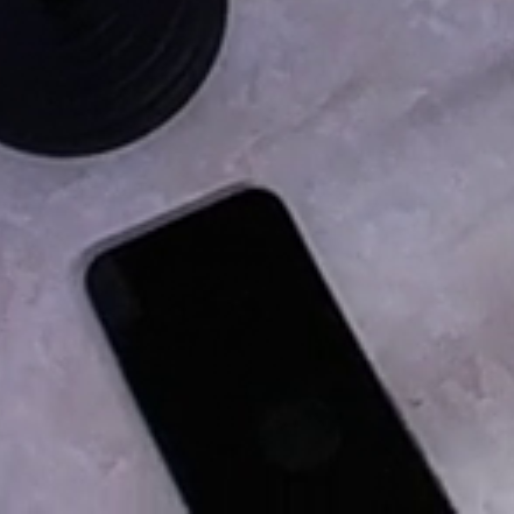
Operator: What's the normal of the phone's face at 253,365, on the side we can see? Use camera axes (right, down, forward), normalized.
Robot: [-0.14, -0.20, -0.97]
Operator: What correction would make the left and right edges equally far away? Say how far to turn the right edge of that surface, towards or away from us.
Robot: turn it 8° away from us
